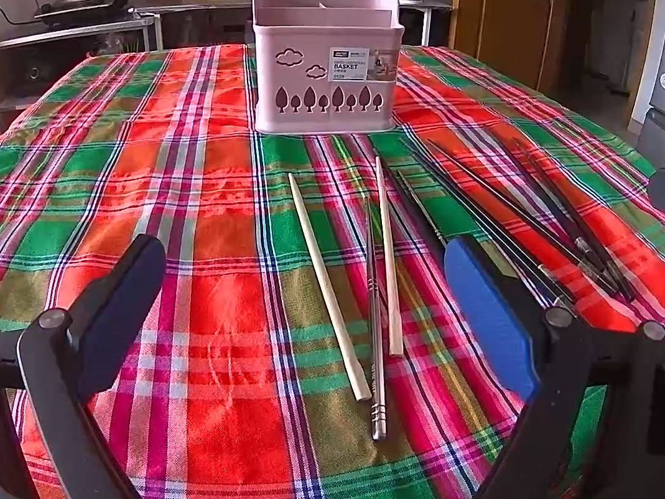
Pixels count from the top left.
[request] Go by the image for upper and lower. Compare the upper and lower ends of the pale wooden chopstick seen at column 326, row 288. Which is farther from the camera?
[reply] The upper end
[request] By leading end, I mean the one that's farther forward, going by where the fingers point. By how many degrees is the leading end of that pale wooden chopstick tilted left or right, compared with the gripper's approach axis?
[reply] 11 deg left
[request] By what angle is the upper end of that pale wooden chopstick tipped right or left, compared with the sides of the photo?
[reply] 18 deg left
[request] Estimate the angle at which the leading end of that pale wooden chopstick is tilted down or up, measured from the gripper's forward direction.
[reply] 11 deg up
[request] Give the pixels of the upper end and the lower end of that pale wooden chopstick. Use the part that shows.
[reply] column 289, row 173 and column 364, row 400
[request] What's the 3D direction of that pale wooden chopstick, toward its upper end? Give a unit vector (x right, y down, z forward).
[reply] x=-0.26, y=-0.68, z=0.69
